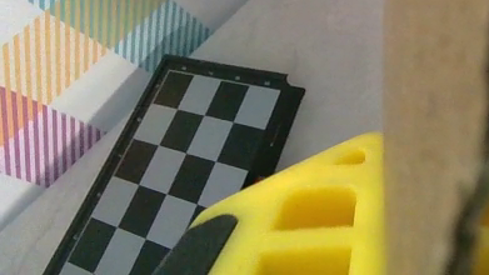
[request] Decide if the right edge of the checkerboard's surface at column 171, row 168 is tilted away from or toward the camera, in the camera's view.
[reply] Toward
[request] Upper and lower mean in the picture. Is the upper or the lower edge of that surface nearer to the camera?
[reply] Lower
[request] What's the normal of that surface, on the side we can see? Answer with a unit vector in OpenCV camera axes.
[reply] x=-0.55, y=-0.32, z=-0.77
